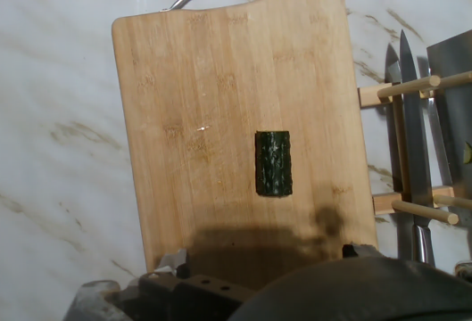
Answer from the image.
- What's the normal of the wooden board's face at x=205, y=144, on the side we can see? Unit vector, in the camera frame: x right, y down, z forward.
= (0.09, 0.02, -1.00)
